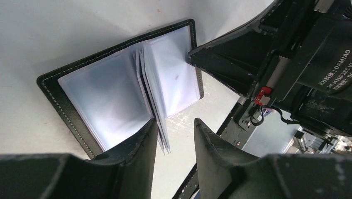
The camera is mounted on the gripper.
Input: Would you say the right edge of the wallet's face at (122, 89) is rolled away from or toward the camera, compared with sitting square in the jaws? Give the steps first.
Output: Normal (right, down, forward): [0.58, 0.38, -0.72]
Line between the fingertips: [1.00, -0.01, -0.01]
Result: away
